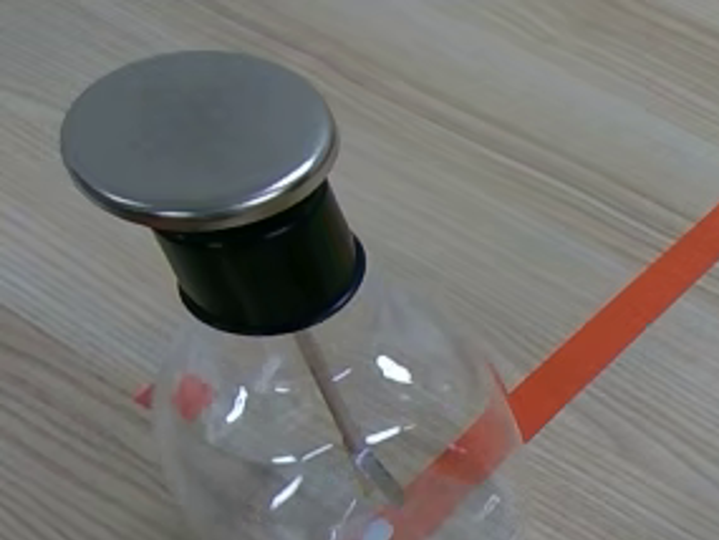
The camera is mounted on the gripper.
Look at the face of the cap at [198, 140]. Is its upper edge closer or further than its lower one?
Further
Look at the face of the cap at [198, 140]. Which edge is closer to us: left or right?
Right
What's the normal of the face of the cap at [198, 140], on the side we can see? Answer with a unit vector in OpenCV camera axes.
[-0.22, -0.72, -0.66]
